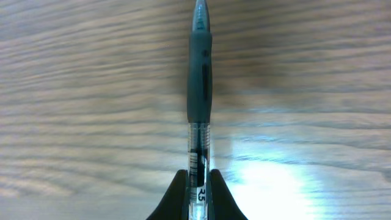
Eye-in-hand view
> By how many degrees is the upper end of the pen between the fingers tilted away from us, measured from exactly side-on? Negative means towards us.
1
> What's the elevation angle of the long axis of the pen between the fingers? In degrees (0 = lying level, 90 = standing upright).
10 degrees.
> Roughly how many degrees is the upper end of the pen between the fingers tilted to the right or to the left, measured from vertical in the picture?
1 degree right.
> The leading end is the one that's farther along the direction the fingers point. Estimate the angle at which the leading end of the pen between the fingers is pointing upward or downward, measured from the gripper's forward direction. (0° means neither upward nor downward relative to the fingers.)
63 degrees up.
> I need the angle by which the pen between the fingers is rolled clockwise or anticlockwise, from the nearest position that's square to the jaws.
1 degree clockwise.
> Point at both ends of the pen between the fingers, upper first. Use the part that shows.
(202,0) and (197,219)
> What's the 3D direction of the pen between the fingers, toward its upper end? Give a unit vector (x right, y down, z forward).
(0.02, -1.00, 0.02)
